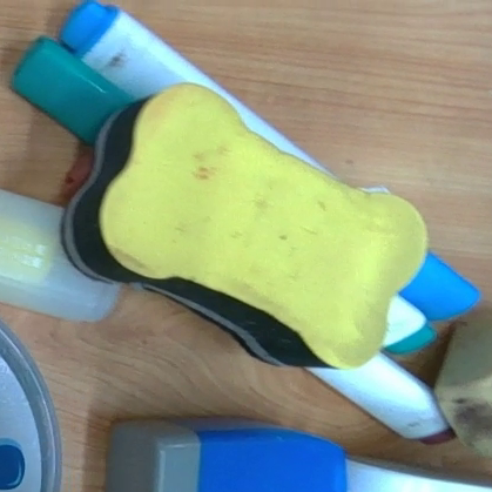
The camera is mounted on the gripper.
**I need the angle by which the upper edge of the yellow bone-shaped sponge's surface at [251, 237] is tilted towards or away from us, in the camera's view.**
5° away from us

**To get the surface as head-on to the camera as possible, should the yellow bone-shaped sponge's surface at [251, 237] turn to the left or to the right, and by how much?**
turn it 39° to the left

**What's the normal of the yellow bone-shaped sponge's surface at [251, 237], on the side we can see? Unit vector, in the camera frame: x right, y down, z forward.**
(0.63, -0.06, -0.78)

